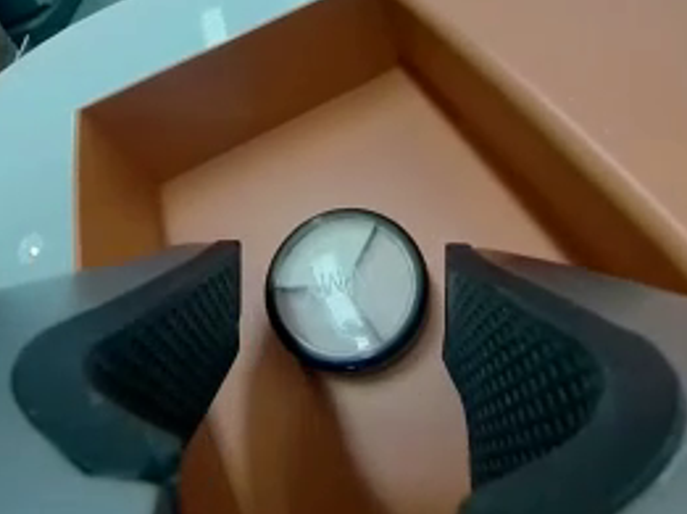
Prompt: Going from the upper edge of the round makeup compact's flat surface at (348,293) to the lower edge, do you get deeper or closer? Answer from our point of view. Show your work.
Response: Normal (right, down, forward): (-0.16, -0.33, -0.93)
Result: closer

